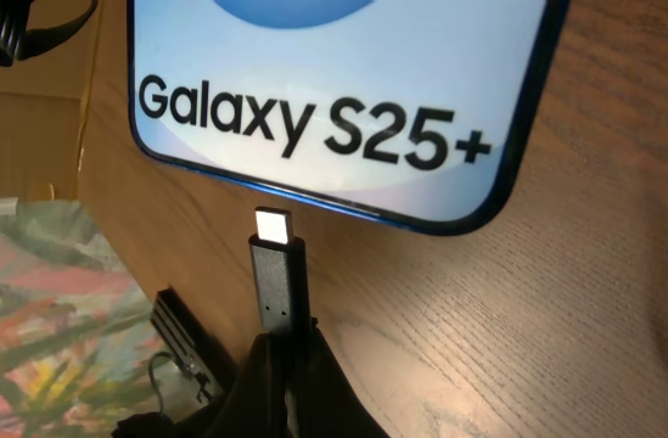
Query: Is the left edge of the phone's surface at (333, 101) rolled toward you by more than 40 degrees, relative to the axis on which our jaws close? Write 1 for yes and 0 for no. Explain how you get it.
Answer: Normal (right, down, forward): x=-0.36, y=0.19, z=-0.91
Line between the fingertips: x=0.99, y=0.01, z=0.14
Result: 0
